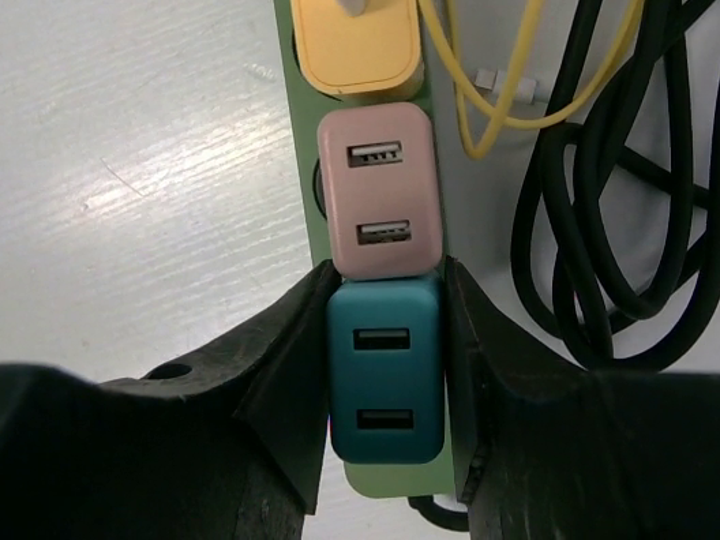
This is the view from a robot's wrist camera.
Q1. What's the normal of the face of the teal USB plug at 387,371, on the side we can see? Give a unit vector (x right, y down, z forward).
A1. (-0.14, 0.14, -0.98)

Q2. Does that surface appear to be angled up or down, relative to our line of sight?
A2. down

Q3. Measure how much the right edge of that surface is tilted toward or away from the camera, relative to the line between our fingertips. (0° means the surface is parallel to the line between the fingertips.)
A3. toward the camera by 2°

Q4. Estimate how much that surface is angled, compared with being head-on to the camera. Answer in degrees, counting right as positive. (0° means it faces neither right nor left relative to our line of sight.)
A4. -5

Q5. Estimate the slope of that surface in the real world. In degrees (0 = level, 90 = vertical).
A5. 8°

